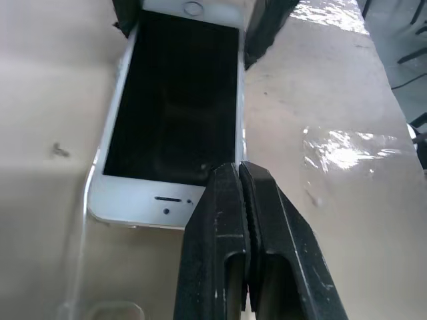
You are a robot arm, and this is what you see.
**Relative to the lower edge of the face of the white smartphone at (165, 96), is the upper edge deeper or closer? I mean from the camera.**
deeper

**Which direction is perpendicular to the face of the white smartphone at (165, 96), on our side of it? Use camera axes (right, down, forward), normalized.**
[0.19, -0.32, -0.93]

